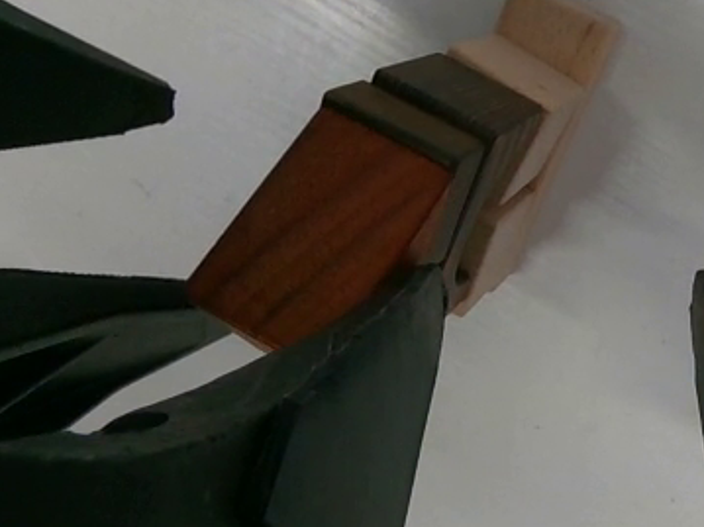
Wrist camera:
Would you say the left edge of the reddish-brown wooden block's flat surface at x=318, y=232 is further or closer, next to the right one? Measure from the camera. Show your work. Normal (right, down, forward): [-0.18, -0.25, -0.95]
Result: further
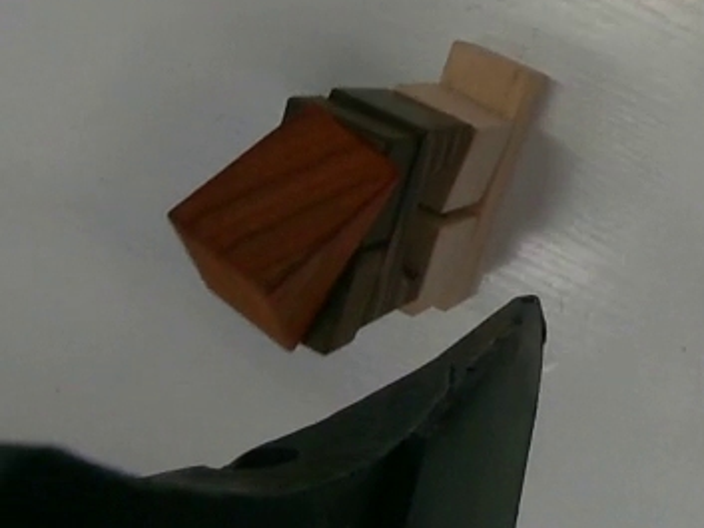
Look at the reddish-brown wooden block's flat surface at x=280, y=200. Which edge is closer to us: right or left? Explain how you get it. Normal (right, down, forward): [-0.08, -0.39, -0.92]
Result: right
